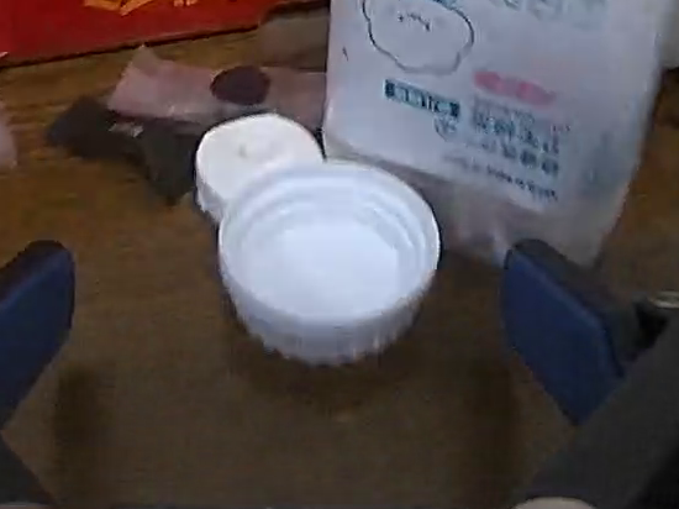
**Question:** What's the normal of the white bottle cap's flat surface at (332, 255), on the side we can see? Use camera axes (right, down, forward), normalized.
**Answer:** [0.07, -0.55, -0.83]

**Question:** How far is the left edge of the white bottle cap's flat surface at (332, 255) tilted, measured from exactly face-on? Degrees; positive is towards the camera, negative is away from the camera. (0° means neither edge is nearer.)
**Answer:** 4

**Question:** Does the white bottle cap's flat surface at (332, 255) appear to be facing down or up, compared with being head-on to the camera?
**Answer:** Up.

